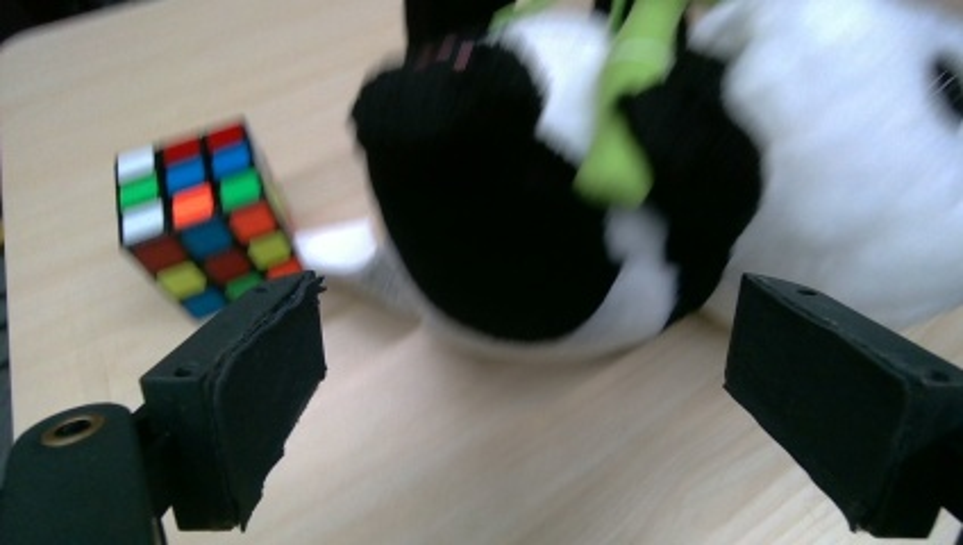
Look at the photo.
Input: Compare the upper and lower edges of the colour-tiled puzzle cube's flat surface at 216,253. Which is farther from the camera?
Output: the lower edge
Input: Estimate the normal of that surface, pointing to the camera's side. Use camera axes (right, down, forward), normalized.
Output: (0.42, 0.69, -0.59)
